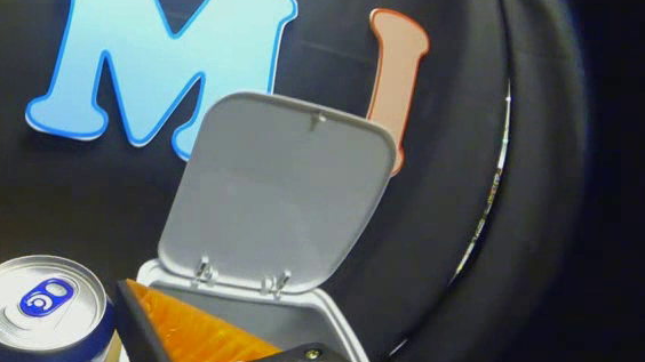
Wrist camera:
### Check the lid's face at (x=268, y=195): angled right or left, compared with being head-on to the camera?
right

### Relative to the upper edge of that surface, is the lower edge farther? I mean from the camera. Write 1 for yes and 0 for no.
1

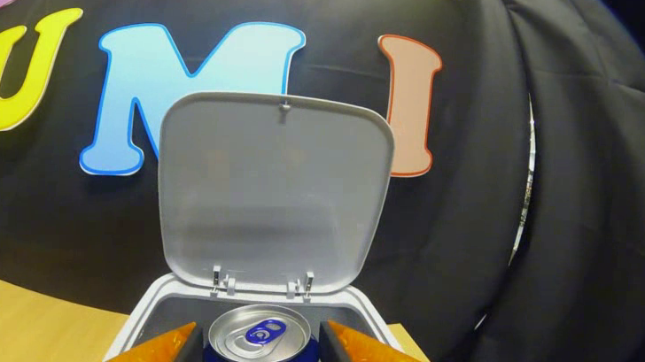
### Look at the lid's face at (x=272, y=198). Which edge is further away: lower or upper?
the lower edge

